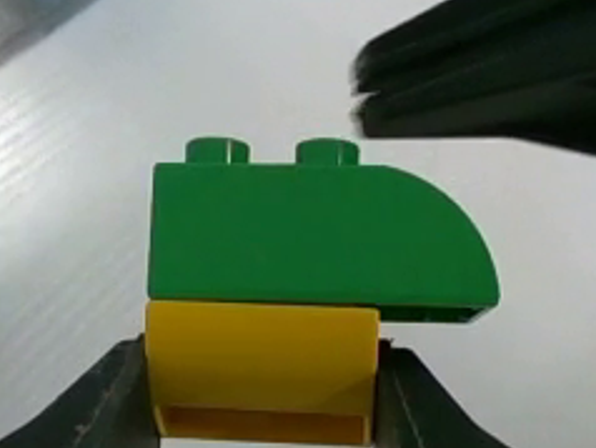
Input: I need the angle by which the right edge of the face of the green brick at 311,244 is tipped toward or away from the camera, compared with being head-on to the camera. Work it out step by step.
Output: Normal (right, down, forward): (-0.06, -0.20, -0.98)
Result: 2 degrees toward the camera
